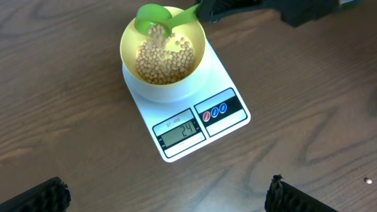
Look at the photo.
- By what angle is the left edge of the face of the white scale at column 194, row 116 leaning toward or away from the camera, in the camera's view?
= Toward by 5 deg.
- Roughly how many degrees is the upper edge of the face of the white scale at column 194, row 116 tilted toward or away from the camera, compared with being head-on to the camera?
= Away by 7 deg.
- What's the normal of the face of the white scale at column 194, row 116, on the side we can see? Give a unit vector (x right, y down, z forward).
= x=0.06, y=-0.16, z=-0.99
